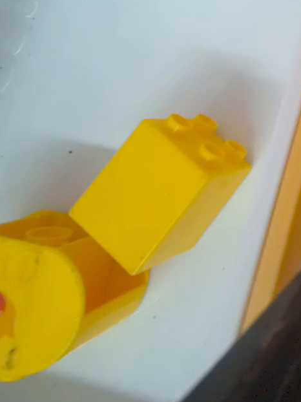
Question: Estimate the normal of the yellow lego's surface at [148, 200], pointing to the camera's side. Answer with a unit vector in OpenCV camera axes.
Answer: (-0.58, 0.12, -0.81)

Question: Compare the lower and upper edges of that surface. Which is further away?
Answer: lower

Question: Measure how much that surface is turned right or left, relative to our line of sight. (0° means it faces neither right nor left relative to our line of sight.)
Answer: 36 degrees left

